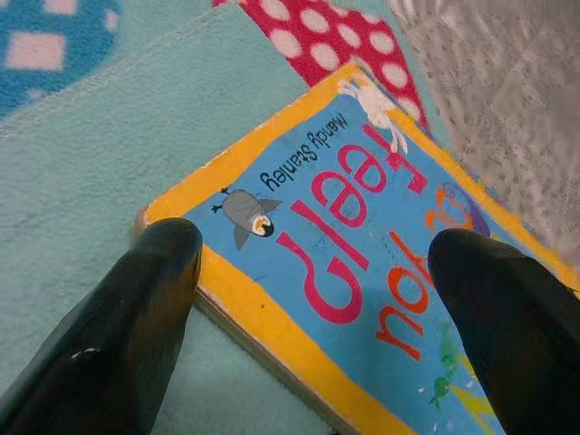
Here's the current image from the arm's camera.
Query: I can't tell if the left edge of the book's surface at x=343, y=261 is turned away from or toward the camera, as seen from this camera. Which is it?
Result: toward the camera
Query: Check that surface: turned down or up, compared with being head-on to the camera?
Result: up
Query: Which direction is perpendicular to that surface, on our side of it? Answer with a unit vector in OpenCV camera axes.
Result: x=0.44, y=-0.45, z=-0.78
